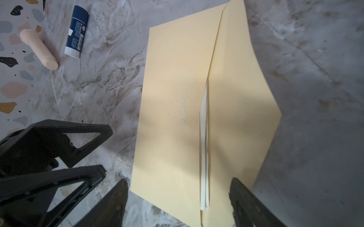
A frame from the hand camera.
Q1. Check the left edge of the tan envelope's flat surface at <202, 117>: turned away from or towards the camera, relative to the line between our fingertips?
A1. Away from the camera

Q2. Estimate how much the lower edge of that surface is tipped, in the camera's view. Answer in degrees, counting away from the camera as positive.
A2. -4

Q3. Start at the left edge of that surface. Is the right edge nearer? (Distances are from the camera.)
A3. Yes

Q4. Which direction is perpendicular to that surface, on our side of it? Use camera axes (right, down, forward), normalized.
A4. x=-0.47, y=-0.09, z=-0.88

